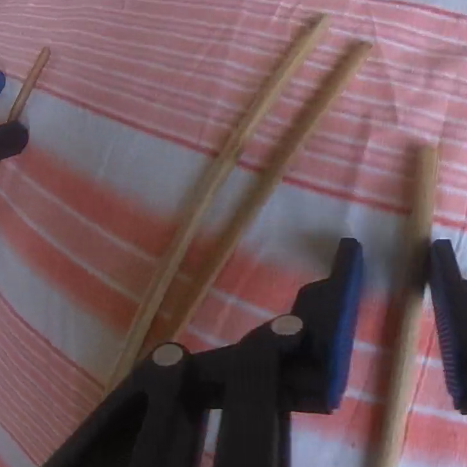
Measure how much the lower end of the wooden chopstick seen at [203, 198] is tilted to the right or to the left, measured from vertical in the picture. Left by 29°.
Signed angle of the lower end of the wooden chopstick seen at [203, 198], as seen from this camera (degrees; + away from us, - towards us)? 8
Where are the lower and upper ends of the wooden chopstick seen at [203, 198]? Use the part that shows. [112, 395] and [323, 13]
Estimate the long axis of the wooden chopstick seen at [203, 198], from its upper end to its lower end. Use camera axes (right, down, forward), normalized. [-0.49, 0.86, 0.13]
